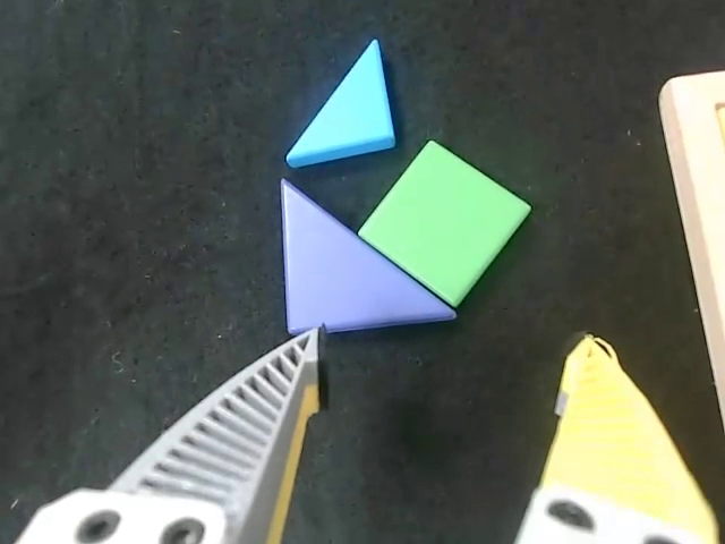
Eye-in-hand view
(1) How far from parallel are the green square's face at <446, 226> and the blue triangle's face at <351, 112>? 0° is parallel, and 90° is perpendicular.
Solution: 1 deg
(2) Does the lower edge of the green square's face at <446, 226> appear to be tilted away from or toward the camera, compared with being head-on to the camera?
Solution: toward
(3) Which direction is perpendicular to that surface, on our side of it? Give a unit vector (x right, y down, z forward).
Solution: x=-0.15, y=-0.20, z=-0.97
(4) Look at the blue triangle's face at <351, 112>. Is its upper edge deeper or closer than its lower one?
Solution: deeper
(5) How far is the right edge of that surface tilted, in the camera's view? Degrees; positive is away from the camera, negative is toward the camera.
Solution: -13
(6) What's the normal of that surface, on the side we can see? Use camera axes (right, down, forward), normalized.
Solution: x=-0.17, y=-0.21, z=-0.96
